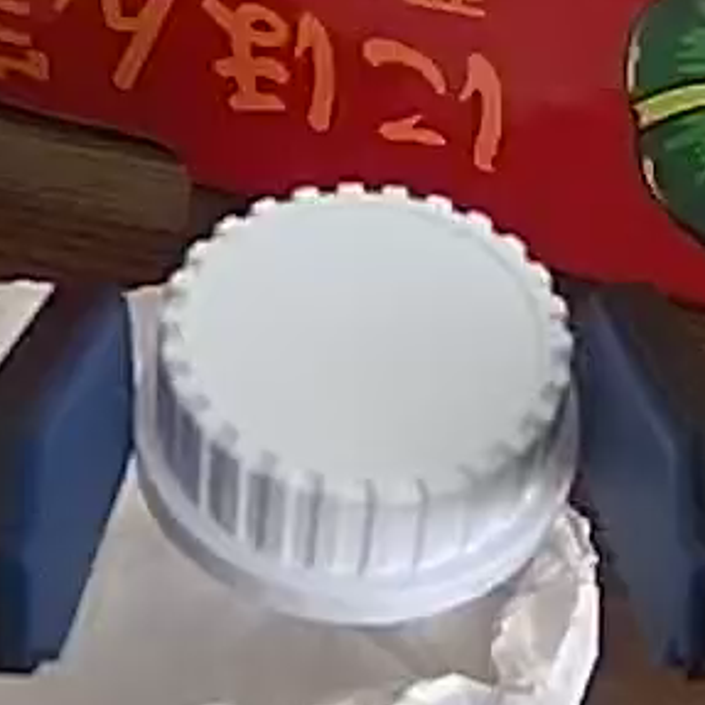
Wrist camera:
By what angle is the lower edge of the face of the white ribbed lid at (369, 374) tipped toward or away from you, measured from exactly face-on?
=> 43 degrees toward.
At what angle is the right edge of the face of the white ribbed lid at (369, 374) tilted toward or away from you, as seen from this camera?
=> 4 degrees away.
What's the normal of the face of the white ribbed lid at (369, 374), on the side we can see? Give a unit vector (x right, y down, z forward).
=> [0.05, -0.69, -0.72]
